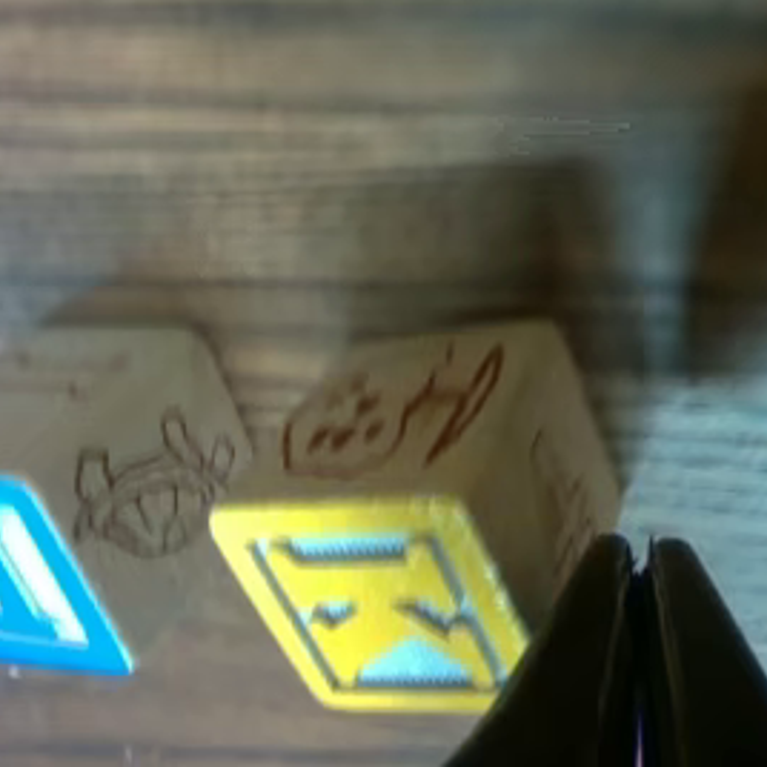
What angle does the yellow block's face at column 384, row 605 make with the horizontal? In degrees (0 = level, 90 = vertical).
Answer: 4°
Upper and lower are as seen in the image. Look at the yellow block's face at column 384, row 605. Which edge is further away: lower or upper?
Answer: Lower
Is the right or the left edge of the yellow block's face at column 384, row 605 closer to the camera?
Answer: Right
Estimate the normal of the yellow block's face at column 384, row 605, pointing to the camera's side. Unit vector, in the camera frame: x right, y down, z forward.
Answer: [-0.38, 0.55, -0.75]
